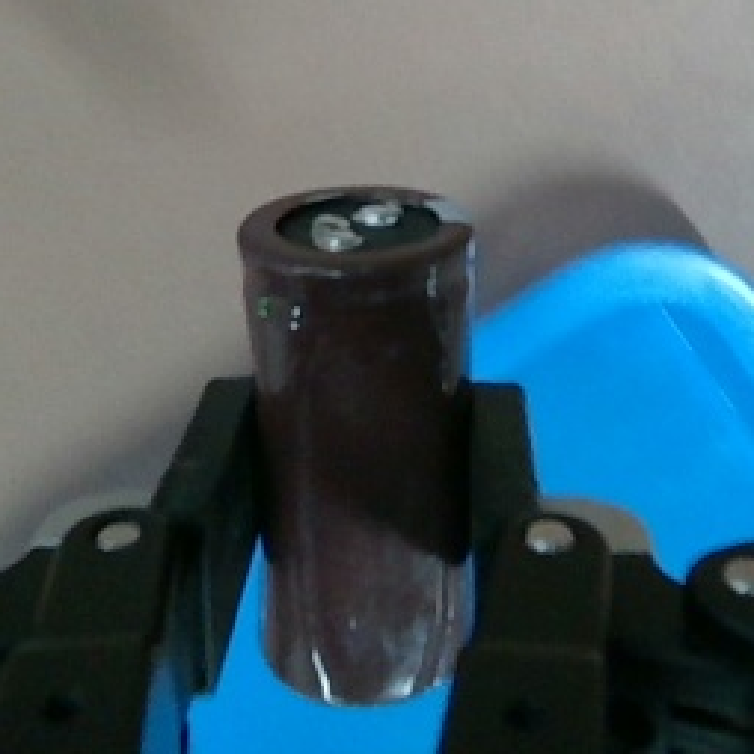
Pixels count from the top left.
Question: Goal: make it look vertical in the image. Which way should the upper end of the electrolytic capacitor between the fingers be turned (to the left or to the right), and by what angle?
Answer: 0 degrees

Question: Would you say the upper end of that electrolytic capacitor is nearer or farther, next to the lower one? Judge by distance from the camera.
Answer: nearer

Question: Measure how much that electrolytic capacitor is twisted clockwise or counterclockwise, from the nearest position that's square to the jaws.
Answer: 2 degrees CW

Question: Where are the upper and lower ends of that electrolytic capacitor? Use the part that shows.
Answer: x=357, y=187 and x=359, y=706

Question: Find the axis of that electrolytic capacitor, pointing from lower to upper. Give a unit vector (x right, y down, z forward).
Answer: (-0.01, -0.90, -0.45)

